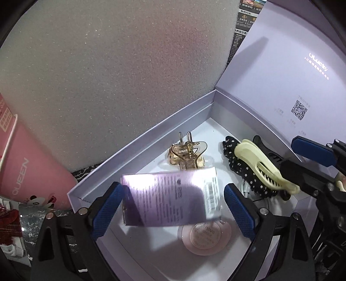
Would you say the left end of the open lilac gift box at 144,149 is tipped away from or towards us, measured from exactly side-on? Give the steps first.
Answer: Ends: left 70,205; right 222,97
Axis, right to left (right, down, forward): x=-0.74, y=0.54, z=-0.39
Result: Towards.
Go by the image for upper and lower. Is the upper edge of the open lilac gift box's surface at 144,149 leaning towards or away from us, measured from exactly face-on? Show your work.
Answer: Normal (right, down, forward): x=0.67, y=0.55, z=-0.50
Result: Towards.
